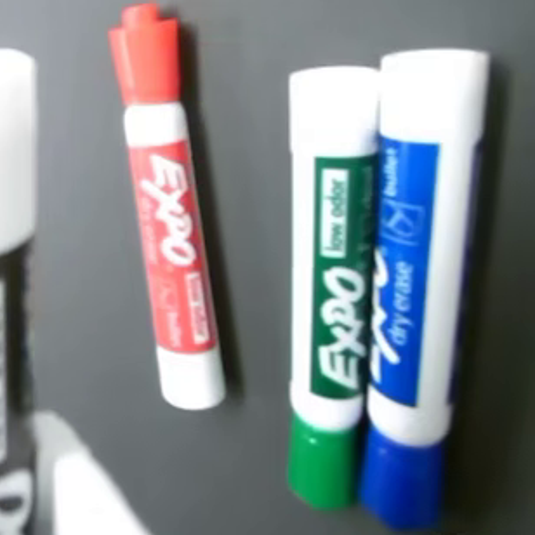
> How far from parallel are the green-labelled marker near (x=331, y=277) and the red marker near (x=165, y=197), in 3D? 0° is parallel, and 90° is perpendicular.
8 degrees.
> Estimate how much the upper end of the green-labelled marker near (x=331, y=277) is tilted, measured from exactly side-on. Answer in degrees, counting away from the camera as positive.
-22
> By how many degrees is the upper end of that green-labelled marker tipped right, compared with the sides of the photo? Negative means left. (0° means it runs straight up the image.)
3
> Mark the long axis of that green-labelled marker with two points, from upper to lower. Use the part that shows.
(x=340, y=67) and (x=319, y=508)
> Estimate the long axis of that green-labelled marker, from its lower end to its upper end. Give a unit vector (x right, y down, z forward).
x=0.06, y=-0.94, z=-0.34
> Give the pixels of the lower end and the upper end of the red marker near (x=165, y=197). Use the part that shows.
(x=196, y=409) and (x=137, y=5)
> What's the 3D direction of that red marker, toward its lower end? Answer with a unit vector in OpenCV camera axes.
x=0.08, y=0.94, z=0.32
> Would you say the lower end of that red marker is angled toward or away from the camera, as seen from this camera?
Away from the camera.
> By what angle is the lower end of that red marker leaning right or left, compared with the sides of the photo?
Right by 8 degrees.
